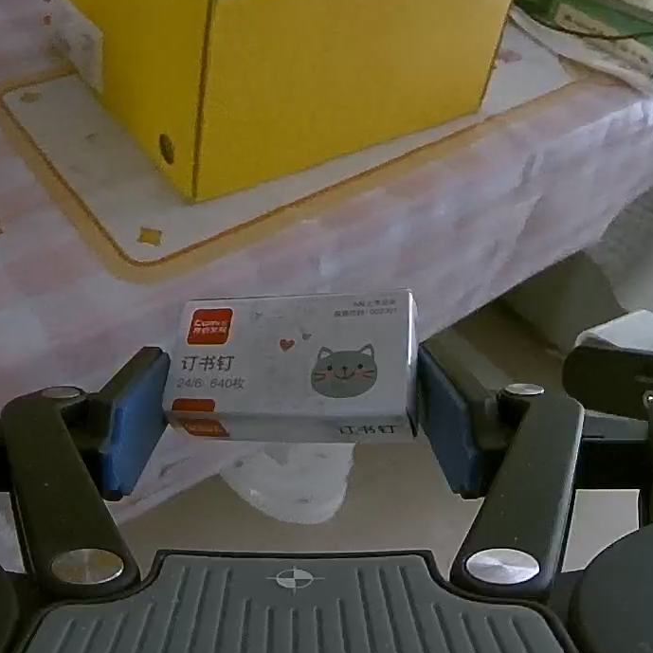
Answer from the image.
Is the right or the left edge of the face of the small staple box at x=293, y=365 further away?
left
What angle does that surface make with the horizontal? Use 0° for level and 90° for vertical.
22 degrees
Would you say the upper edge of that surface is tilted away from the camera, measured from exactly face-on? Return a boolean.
true
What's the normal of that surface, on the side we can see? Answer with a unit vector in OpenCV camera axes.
(-0.21, -0.58, -0.79)
